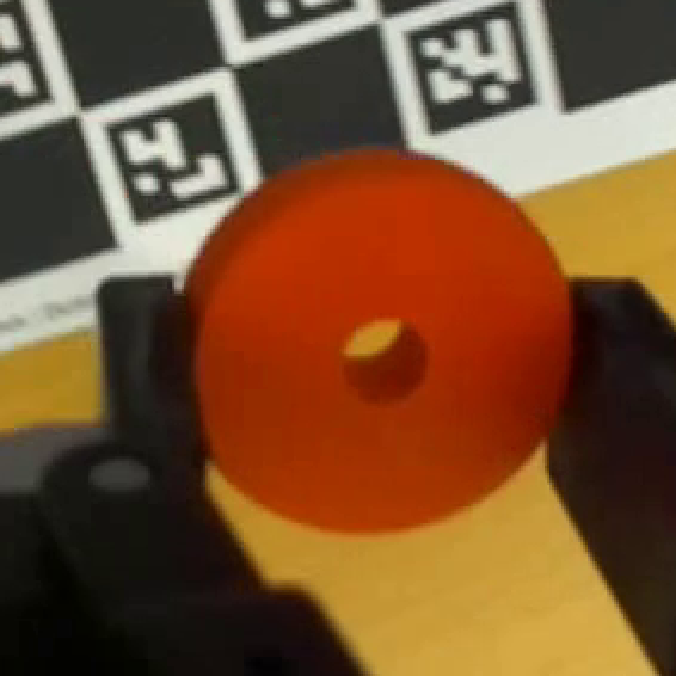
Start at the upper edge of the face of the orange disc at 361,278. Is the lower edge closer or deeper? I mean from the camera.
Deeper.
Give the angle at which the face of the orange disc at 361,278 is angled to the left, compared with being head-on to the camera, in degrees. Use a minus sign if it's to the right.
-9
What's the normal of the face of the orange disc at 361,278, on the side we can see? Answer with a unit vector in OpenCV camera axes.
[0.14, 0.33, -0.93]
